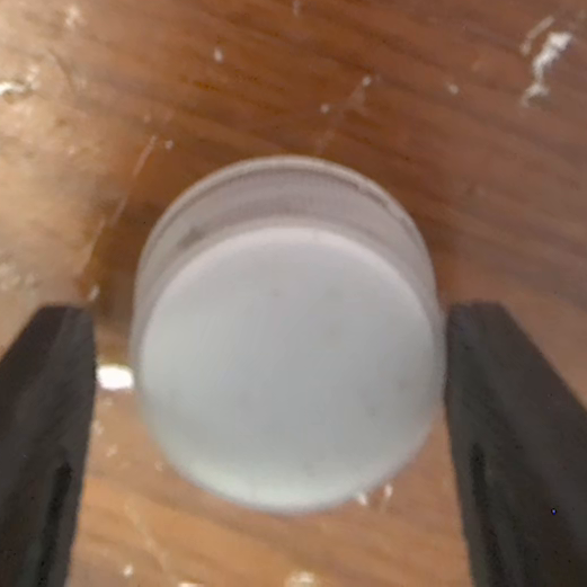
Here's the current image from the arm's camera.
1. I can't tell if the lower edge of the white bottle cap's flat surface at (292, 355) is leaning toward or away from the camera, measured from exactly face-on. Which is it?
away
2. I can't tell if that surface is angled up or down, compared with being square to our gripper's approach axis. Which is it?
up
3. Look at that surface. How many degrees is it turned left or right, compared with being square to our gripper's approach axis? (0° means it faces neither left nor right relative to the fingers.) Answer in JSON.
{"direction": "none", "degrees": 0}
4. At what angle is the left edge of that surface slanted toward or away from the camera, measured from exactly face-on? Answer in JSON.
{"direction": "toward", "degrees": 3}
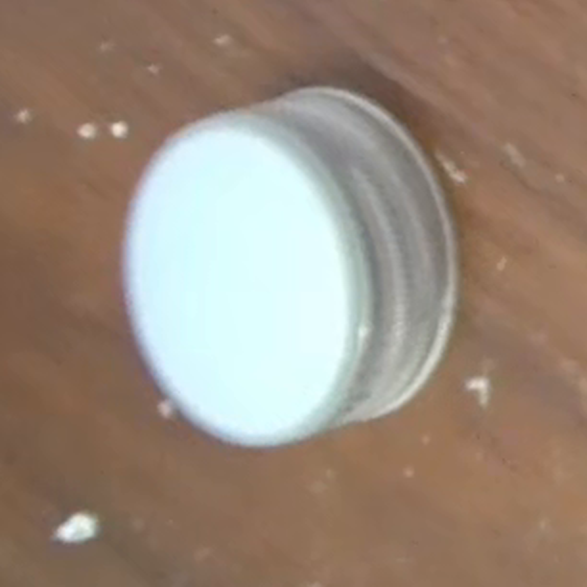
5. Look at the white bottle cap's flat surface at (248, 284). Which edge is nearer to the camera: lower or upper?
the upper edge
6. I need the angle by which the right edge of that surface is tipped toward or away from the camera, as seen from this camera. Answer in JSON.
{"direction": "toward", "degrees": 52}
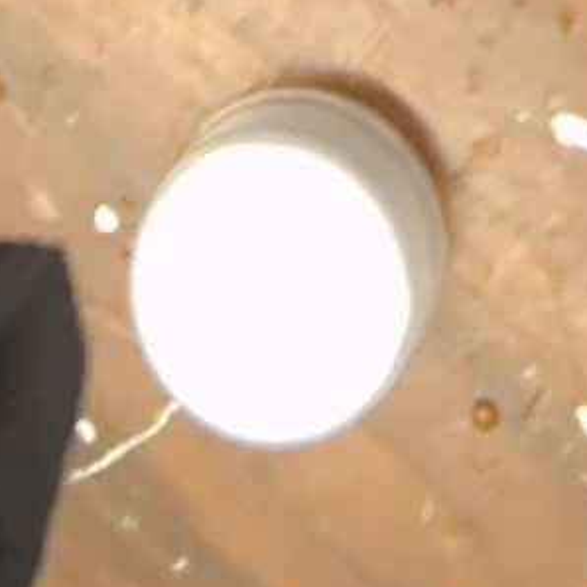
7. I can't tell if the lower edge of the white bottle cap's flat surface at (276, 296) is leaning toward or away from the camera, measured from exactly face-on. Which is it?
away
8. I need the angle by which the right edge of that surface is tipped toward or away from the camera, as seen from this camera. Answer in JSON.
{"direction": "toward", "degrees": 14}
